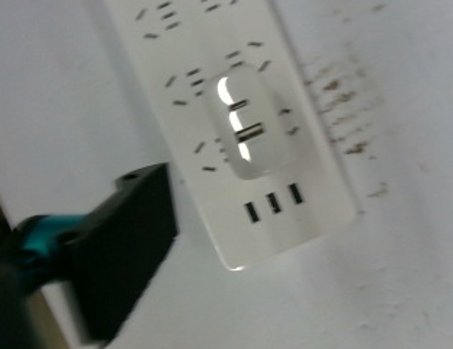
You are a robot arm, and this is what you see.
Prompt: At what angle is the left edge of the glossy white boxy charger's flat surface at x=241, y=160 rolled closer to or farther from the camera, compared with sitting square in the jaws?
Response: 0°

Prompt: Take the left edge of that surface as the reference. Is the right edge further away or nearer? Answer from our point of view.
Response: Nearer

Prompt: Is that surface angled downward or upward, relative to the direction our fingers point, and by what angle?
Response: 15° up

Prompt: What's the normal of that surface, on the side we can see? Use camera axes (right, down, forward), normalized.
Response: x=-0.20, y=0.04, z=-0.98

